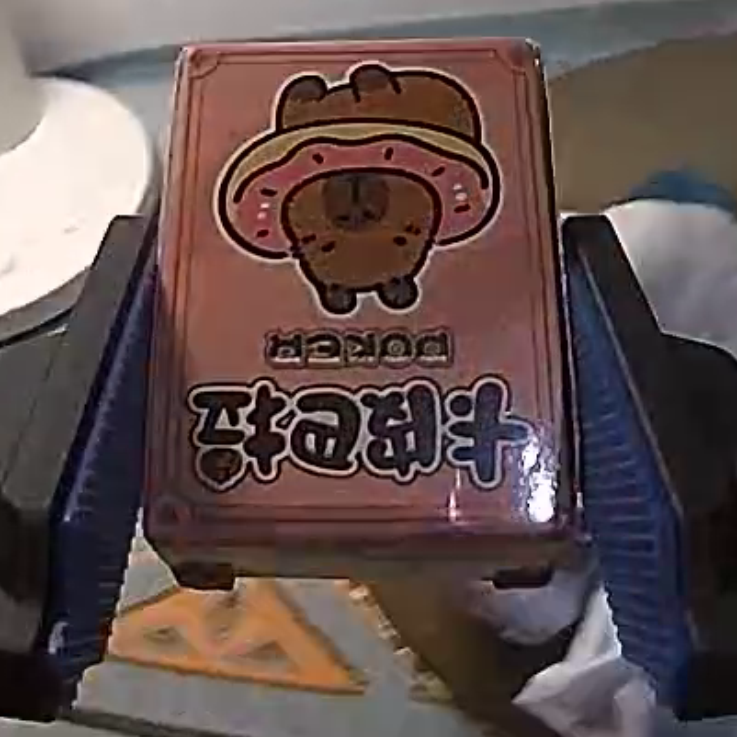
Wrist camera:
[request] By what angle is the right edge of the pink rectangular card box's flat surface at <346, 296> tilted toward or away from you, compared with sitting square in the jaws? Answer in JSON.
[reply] {"direction": "toward", "degrees": 5}
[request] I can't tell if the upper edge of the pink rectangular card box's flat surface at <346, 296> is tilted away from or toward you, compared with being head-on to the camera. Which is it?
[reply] Away.
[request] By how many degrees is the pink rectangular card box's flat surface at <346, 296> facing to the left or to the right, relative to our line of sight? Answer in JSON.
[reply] {"direction": "left", "degrees": 5}
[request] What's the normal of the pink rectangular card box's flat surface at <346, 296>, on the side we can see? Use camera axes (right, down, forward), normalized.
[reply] (-0.06, -0.25, -0.97)
